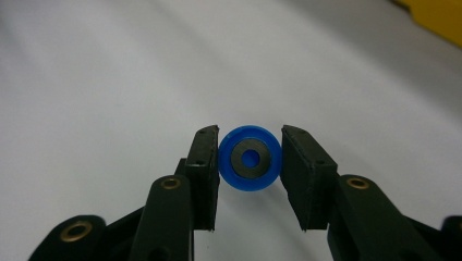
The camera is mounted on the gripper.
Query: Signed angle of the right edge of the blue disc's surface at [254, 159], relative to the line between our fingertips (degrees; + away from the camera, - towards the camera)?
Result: -3
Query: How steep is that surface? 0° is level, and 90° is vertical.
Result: 14°
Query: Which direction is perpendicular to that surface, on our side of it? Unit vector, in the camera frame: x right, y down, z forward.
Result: x=-0.04, y=-0.16, z=-0.99
